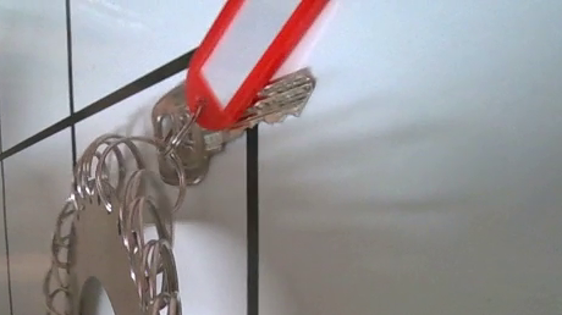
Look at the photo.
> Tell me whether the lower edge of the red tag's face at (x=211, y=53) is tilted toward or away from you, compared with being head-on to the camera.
toward me
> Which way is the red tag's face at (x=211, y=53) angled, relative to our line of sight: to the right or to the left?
to the left
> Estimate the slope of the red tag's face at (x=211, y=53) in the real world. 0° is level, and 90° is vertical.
1°
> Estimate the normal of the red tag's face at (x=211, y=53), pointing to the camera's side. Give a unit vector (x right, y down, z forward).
[-0.66, -0.10, -0.74]
